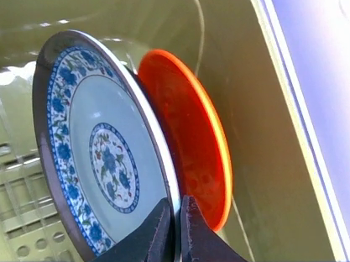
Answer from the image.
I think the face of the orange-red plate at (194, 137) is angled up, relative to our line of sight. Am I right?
No

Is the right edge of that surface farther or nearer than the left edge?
Nearer

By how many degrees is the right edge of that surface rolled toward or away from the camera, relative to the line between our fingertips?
Toward by 59 degrees

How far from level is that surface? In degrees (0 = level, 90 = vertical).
88 degrees

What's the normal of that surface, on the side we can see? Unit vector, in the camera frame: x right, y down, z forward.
x=-0.87, y=0.27, z=-0.41

